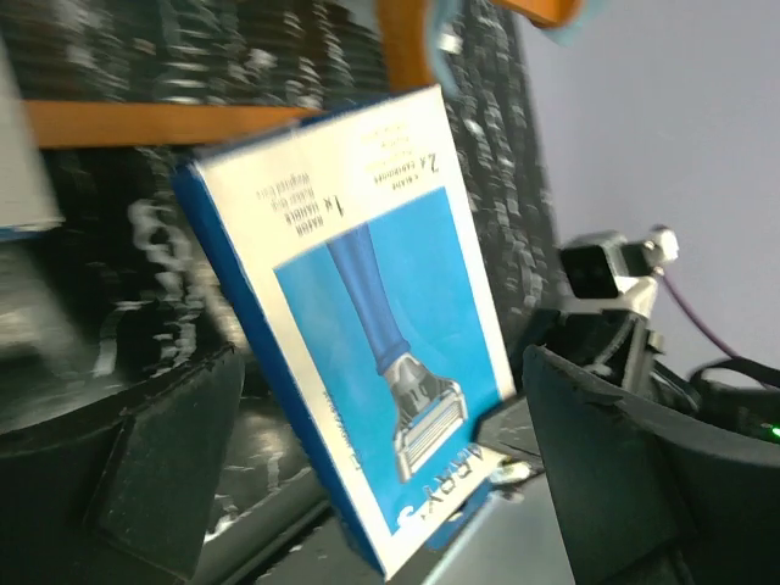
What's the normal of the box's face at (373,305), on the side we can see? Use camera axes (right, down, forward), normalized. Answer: x=0.61, y=0.09, z=-0.78
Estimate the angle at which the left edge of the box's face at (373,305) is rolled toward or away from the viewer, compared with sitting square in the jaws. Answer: Toward by 38°.
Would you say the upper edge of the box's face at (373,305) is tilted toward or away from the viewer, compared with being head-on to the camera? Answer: Toward.
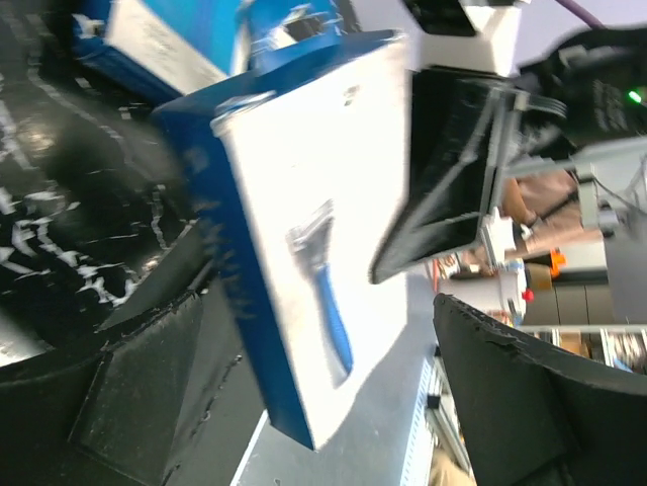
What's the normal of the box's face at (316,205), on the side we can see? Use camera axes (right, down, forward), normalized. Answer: x=0.80, y=0.28, z=-0.53
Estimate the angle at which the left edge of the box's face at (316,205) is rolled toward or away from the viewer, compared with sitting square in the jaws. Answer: Toward by 53°.
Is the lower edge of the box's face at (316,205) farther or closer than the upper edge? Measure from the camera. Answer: Farther.
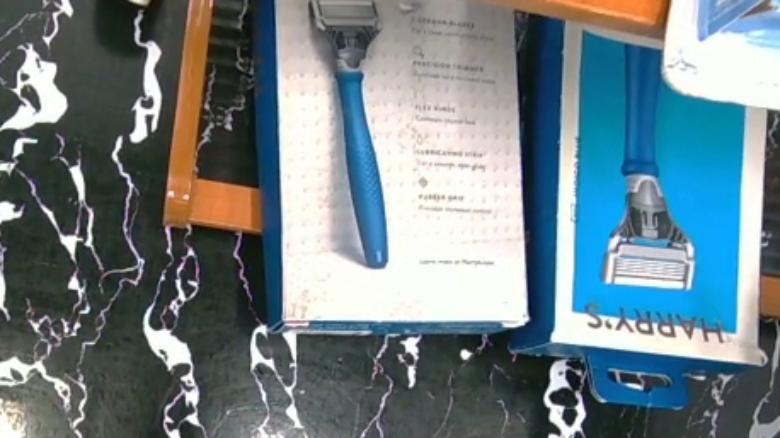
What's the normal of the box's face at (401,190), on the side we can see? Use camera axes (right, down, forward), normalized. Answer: x=0.33, y=-0.29, z=-0.90
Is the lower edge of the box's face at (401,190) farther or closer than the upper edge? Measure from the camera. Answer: Closer.
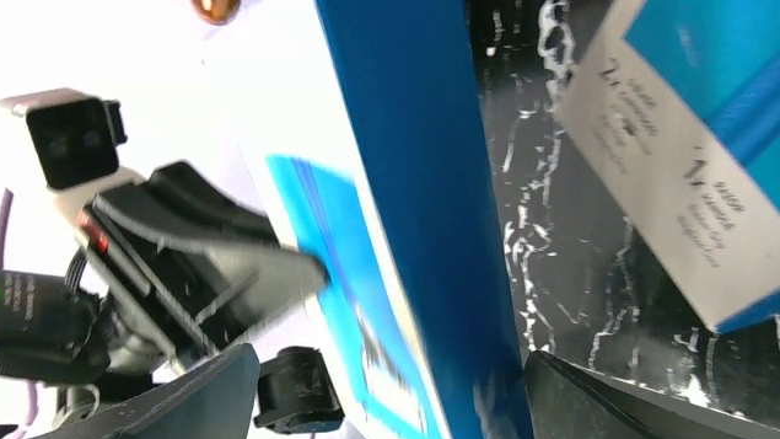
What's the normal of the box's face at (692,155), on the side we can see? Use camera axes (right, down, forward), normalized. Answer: x=-0.91, y=0.13, z=-0.38
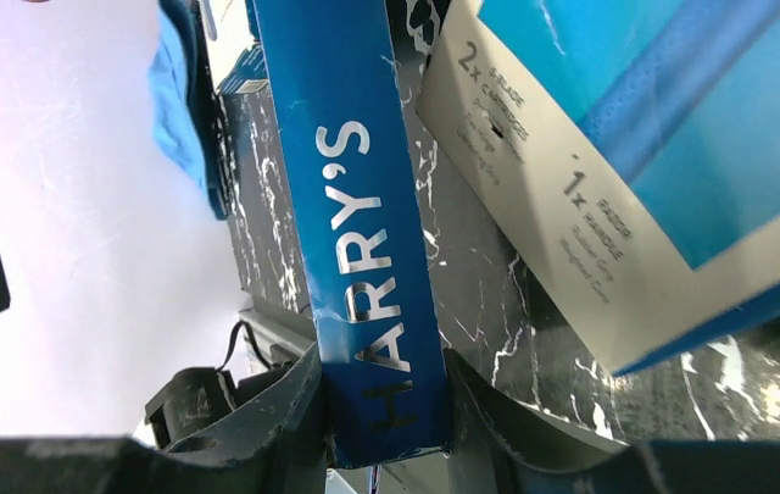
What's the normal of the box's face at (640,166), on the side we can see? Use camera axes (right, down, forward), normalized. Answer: x=-0.85, y=0.24, z=-0.47
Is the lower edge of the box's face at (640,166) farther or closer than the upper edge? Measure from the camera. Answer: Farther.
